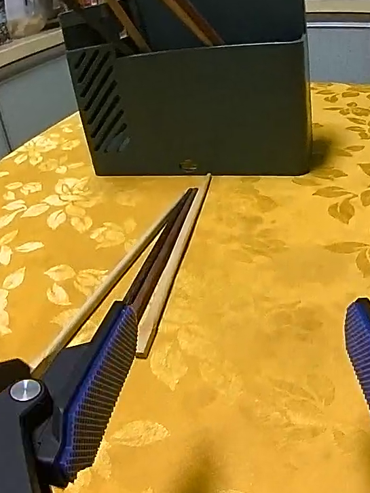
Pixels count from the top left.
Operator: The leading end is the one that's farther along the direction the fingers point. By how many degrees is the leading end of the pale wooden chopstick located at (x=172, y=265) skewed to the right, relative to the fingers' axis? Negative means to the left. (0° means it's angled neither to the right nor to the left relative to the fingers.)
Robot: 7
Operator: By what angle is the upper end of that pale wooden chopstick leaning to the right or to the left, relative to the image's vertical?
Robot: to the right by 22°
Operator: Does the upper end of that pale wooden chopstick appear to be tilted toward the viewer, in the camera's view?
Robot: no
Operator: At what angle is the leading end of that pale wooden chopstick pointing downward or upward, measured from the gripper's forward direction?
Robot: upward by 16°
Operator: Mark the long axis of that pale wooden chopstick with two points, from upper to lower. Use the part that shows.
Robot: (x=210, y=174) and (x=136, y=357)
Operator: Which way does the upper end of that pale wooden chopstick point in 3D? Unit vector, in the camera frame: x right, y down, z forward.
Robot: (0.23, -0.58, 0.78)
